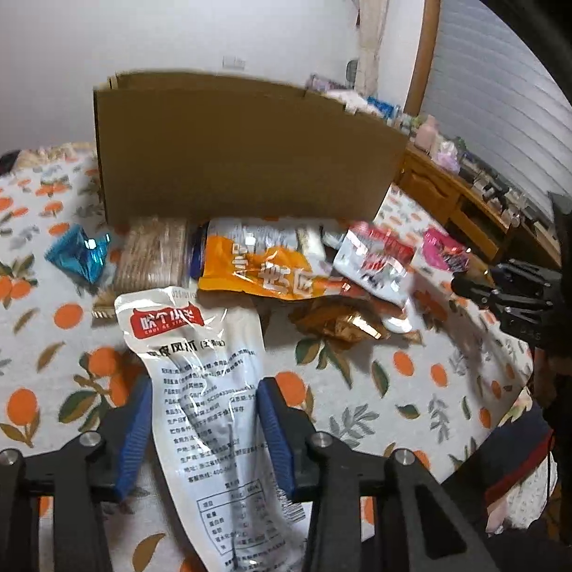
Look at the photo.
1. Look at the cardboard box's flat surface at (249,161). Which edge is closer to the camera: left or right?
left
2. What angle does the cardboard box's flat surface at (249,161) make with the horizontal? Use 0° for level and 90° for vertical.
86 degrees
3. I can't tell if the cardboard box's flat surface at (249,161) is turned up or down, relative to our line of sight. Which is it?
down
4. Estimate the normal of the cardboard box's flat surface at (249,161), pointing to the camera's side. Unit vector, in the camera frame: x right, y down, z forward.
[0.38, 0.75, -0.54]
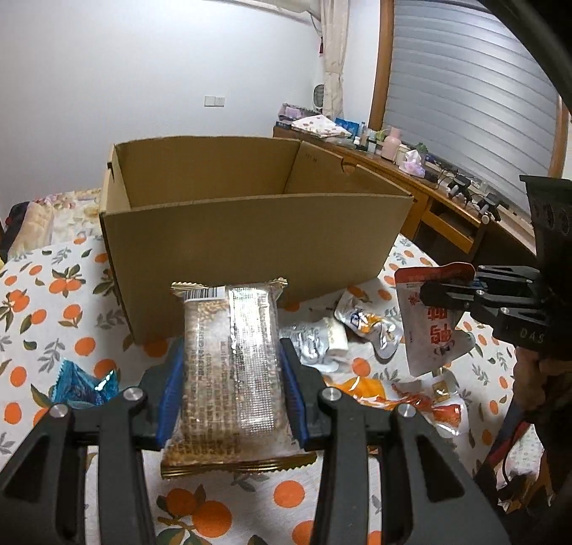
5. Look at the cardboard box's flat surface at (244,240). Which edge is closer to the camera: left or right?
left
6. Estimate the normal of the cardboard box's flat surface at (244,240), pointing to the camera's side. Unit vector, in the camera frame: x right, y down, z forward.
[0.51, 0.64, -0.57]
